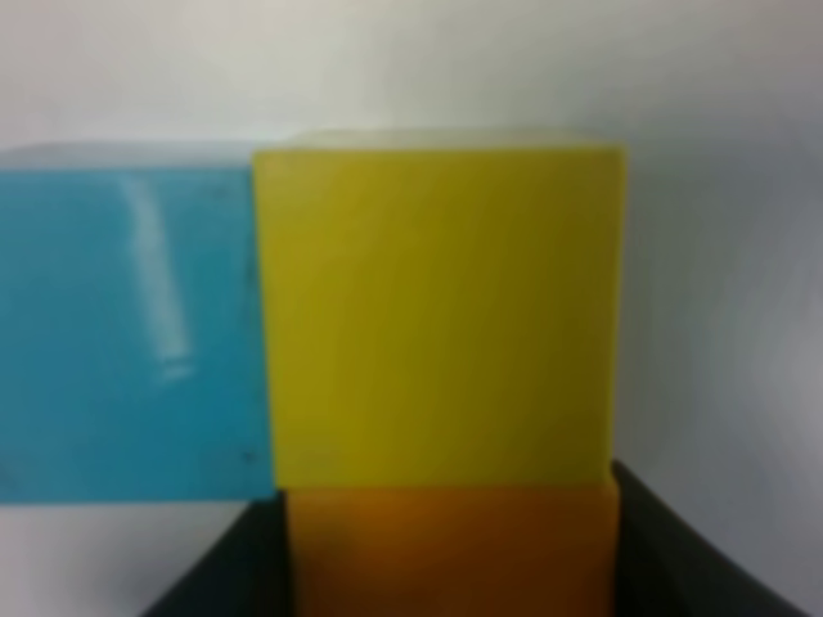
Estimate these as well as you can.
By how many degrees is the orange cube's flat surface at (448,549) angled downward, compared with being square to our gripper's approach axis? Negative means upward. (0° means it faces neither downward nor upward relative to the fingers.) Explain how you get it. Normal (right, down, forward): x=0.00, y=0.31, z=-0.95
Fingers: x=-0.03, y=-0.38, z=0.92
Result: -5
